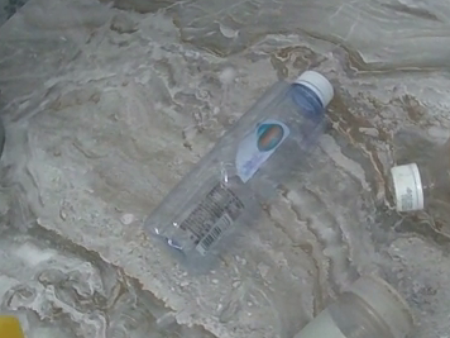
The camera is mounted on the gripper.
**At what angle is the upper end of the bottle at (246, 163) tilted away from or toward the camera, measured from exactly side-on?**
Away from the camera by 29 degrees

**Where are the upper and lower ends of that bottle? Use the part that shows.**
(324, 77) and (166, 251)

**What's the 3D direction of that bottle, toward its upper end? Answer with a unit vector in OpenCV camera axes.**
x=0.62, y=-0.66, z=0.43

